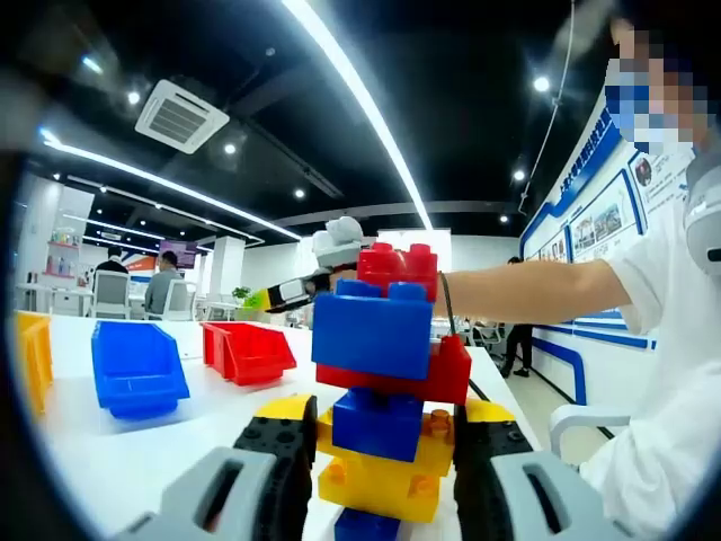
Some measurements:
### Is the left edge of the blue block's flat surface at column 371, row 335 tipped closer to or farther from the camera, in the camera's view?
Farther.

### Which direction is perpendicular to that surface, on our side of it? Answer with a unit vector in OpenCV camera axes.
x=-0.28, y=-0.18, z=-0.94

